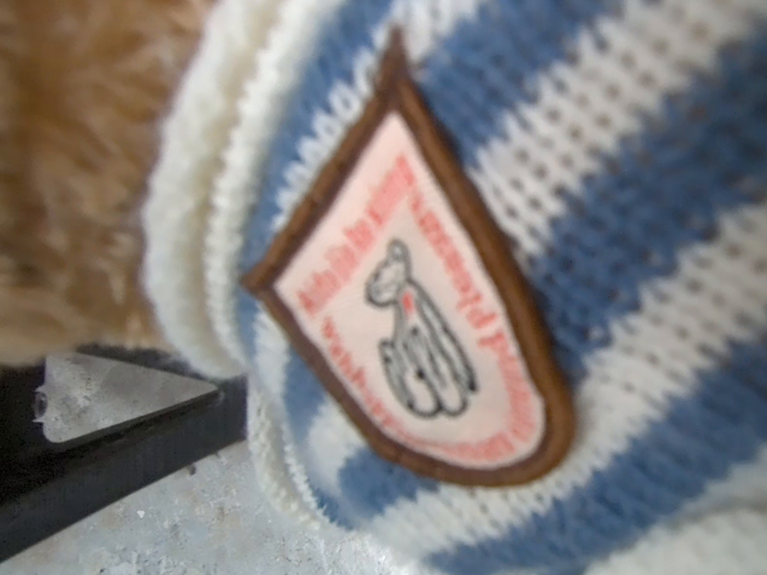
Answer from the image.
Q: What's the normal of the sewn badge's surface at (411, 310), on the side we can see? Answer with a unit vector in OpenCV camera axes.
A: [-0.67, 0.32, -0.67]
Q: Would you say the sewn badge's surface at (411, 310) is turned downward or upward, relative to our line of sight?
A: Down.
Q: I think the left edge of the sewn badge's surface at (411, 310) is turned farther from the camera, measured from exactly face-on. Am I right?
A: Yes.
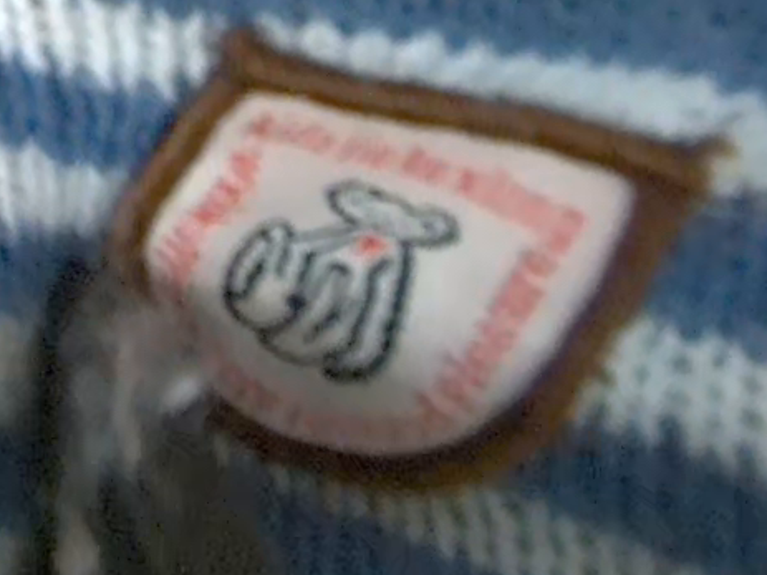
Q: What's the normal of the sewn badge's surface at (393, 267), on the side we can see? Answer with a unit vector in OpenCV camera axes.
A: [0.29, 0.56, -0.78]
